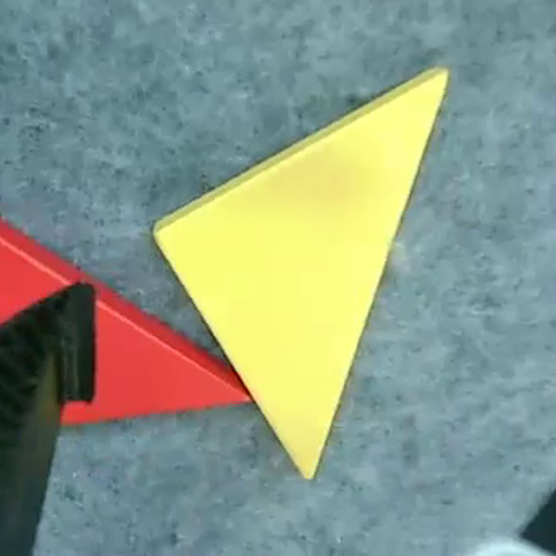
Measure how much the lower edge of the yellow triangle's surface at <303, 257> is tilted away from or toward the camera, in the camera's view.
Away from the camera by 19°
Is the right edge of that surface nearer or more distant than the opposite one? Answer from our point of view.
More distant
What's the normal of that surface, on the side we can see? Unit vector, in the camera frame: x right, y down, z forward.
(0.12, 0.35, -0.93)
